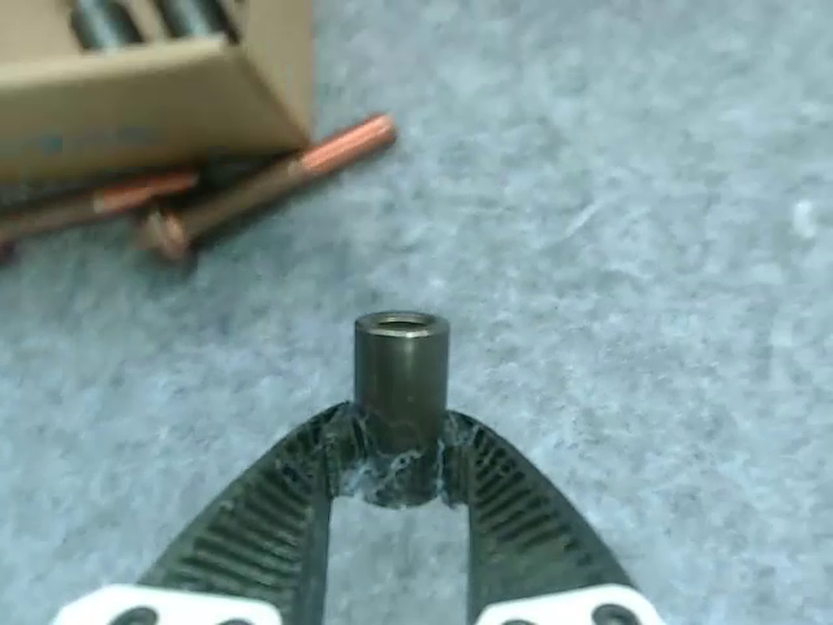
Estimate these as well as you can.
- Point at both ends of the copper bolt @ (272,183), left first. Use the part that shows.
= (141,247) and (395,123)
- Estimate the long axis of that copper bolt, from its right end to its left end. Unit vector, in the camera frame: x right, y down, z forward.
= x=-0.90, y=0.44, z=0.03
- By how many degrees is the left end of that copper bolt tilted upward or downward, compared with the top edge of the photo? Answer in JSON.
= {"direction": "down", "degrees": 26}
